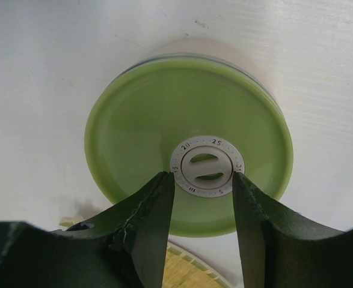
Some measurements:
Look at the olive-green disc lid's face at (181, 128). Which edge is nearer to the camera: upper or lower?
upper
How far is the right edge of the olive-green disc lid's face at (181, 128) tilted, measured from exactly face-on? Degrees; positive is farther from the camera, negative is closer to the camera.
-10
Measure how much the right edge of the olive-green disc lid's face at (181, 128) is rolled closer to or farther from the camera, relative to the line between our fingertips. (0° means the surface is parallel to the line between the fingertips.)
closer by 4 degrees
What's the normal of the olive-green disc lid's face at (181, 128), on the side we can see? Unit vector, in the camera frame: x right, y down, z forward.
x=-0.17, y=0.52, z=-0.84
